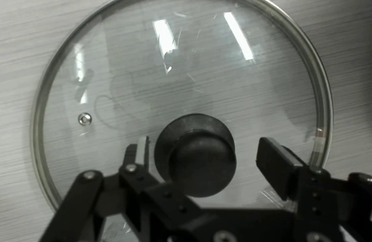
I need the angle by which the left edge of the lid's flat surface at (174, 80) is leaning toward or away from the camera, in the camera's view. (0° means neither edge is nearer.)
8 deg toward the camera
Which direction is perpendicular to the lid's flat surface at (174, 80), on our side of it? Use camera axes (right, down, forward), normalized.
(0.19, 0.25, -0.95)
